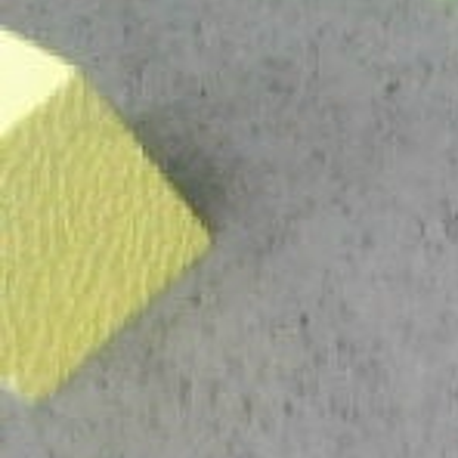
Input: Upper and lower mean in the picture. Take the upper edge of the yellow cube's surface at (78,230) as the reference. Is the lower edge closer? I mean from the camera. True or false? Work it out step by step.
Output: Normal (right, down, forward): x=0.60, y=0.37, z=-0.72
Result: False.
